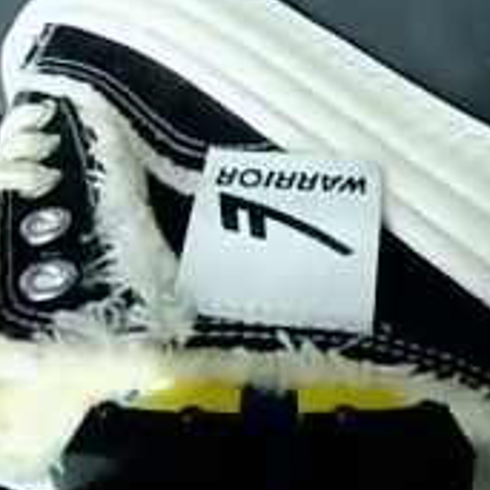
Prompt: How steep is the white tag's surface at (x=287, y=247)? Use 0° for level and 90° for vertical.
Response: 76 degrees

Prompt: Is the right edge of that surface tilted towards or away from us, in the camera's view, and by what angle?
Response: towards us by 3 degrees

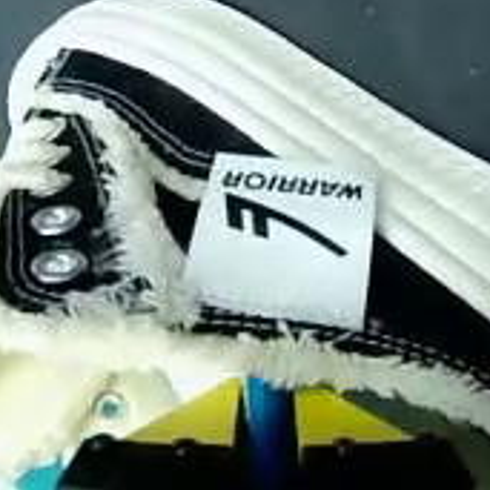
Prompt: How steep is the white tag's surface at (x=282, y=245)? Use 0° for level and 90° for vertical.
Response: 79 degrees

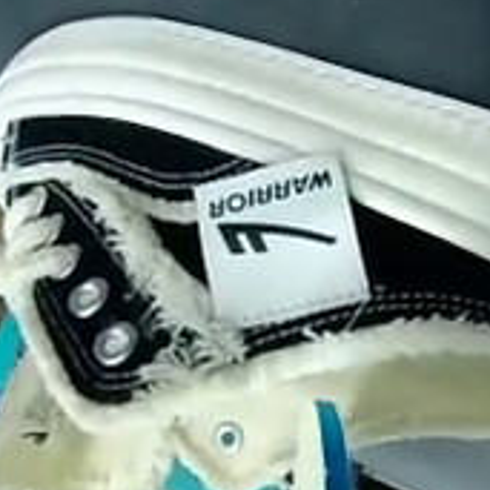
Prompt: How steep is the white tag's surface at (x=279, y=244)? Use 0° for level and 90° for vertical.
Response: 75 degrees

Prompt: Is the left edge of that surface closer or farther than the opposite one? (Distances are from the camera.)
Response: farther

